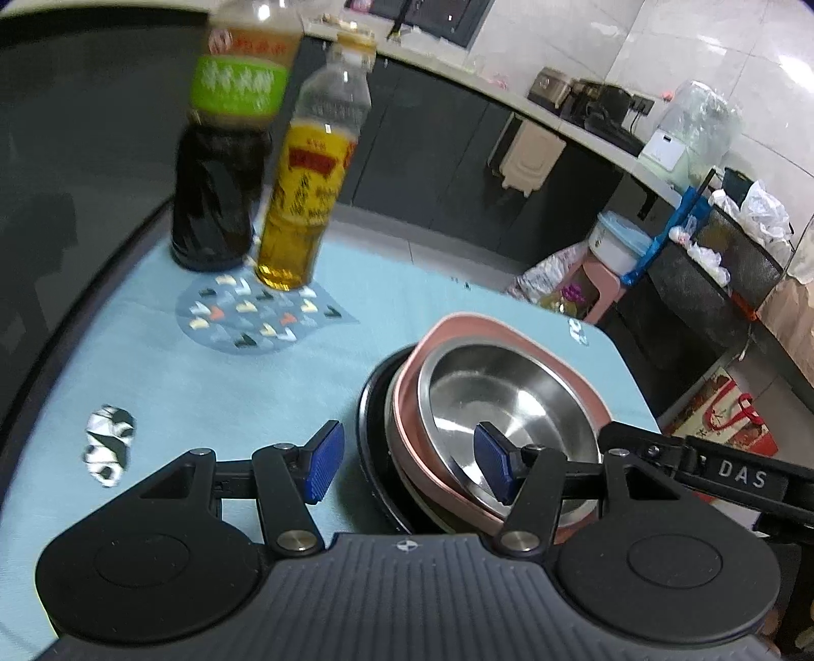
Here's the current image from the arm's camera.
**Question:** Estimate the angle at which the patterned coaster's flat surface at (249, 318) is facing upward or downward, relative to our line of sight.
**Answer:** up by 47 degrees

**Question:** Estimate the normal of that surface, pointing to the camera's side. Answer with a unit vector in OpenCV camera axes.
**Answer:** (0.37, -0.71, -0.61)

